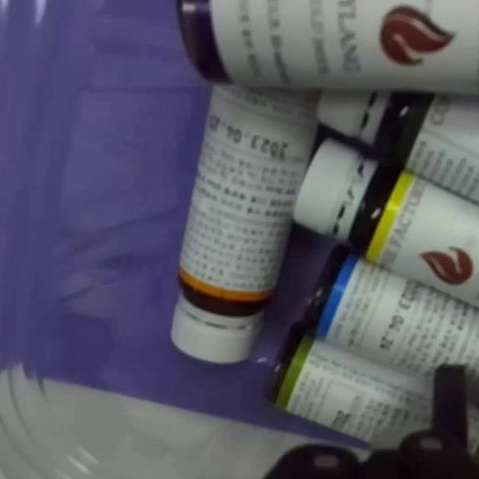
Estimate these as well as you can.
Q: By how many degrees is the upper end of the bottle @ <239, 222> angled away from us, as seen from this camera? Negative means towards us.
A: -23
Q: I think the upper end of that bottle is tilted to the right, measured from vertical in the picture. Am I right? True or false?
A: True
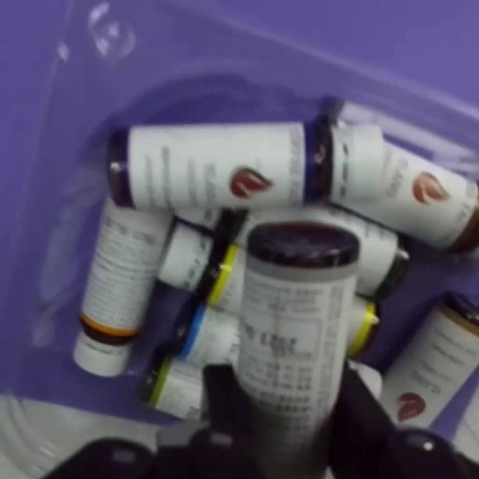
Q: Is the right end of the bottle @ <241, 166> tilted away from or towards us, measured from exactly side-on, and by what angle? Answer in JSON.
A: {"direction": "away", "degrees": 4}
